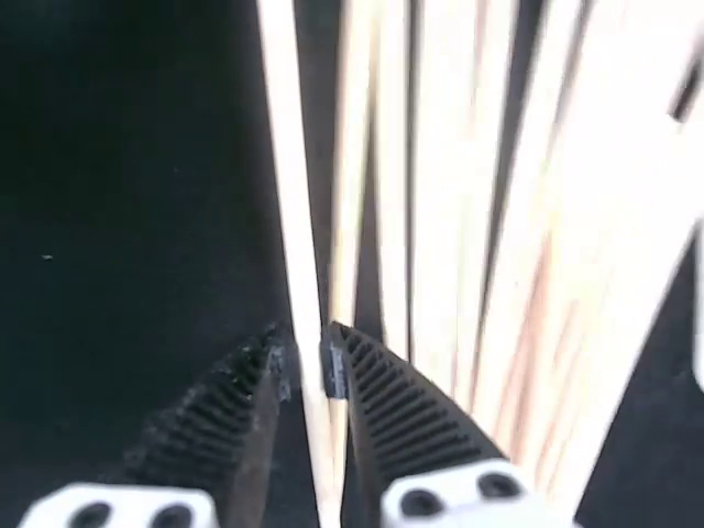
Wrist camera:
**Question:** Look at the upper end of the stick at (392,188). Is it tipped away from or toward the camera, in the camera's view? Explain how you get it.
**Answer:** Ends: upper (390,0); lower (394,359)
Axis, lower to upper (right, down, forward): (-0.04, -0.90, -0.43)
Result: toward the camera

